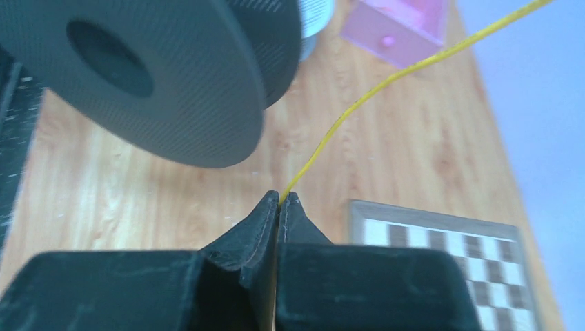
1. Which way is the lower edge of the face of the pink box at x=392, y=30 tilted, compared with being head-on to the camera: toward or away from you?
Away
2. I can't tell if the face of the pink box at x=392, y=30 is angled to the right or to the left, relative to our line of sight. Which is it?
Left
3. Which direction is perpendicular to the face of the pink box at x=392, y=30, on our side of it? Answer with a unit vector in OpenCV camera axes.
[-0.32, 0.85, -0.41]
